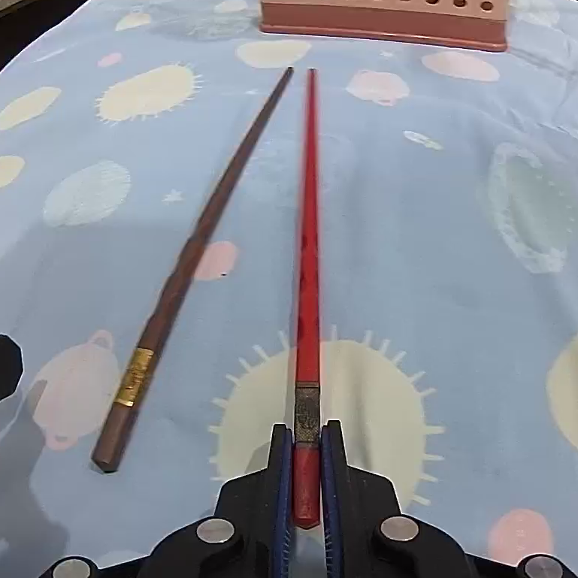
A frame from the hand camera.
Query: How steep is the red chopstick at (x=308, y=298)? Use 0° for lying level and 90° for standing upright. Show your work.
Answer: Ends: lower (x=305, y=528); upper (x=312, y=69)
Axis, upper to lower (right, down, forward): [-0.04, 0.77, -0.64]
Up: [-0.09, -0.62, -0.78]
Result: 2°
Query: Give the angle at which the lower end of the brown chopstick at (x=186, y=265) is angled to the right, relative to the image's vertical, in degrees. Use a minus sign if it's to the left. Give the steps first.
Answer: Ends: lower (x=101, y=471); upper (x=291, y=68)
Result: -25
